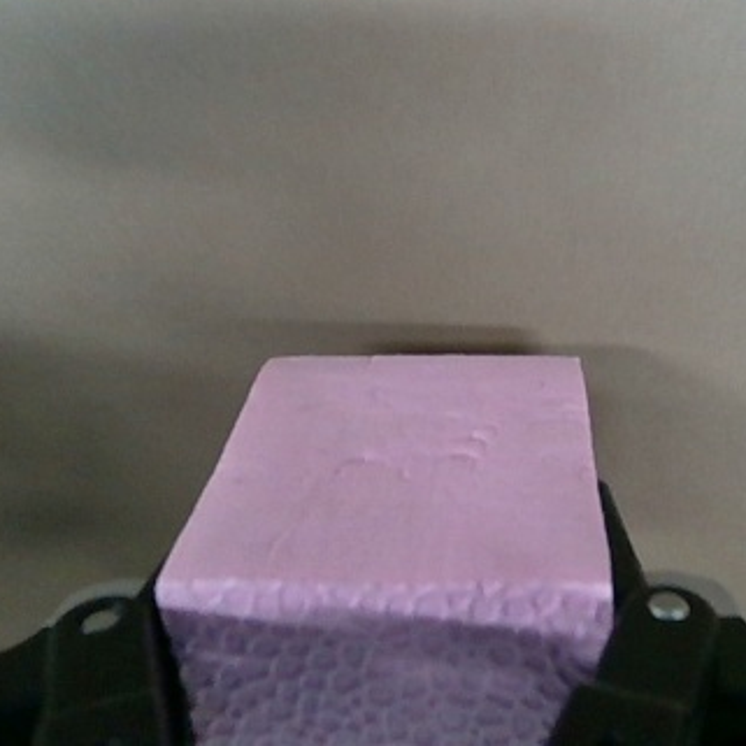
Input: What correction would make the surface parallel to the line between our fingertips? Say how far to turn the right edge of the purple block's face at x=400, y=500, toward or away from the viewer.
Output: turn it 1° away from the viewer
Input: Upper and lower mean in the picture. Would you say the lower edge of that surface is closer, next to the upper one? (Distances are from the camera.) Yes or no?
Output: yes
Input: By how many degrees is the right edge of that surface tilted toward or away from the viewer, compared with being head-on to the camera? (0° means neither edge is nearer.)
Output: 7° toward the viewer
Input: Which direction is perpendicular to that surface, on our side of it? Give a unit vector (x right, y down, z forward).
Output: (-0.08, -0.88, -0.46)
